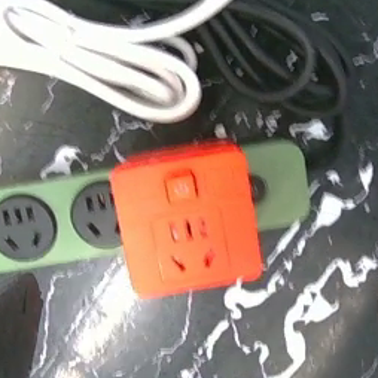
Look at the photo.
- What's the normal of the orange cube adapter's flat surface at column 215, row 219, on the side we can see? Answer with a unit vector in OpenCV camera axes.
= [-0.01, 0.14, -0.99]
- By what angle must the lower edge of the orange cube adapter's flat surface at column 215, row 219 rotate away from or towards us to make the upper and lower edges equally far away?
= Turn it towards us by 11°.
